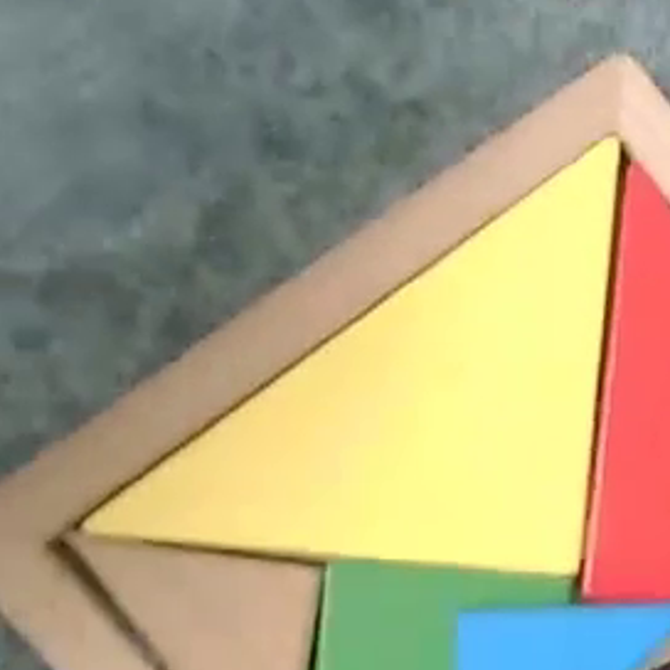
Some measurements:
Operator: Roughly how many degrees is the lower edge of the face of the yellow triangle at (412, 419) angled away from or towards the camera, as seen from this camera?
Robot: Towards by 6°
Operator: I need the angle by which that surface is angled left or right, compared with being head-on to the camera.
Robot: Left by 6°
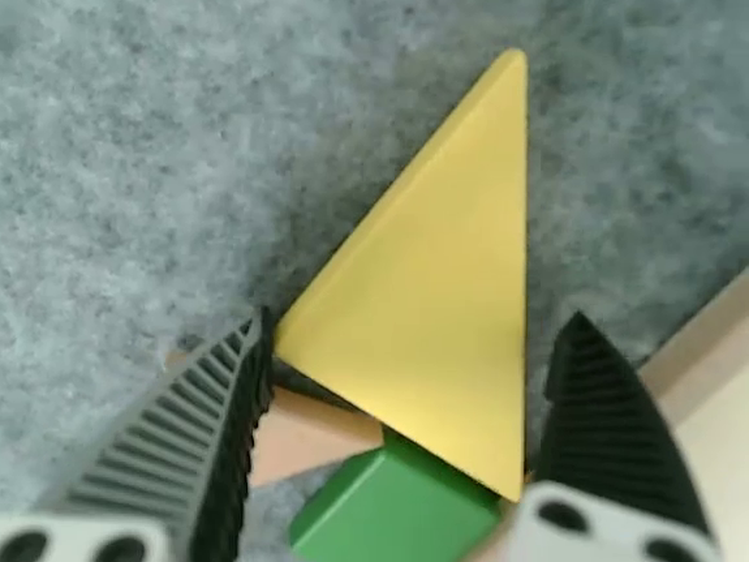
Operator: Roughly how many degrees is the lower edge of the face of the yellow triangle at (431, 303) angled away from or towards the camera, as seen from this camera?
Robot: Away by 24°
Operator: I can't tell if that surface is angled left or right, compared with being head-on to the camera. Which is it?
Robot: Right
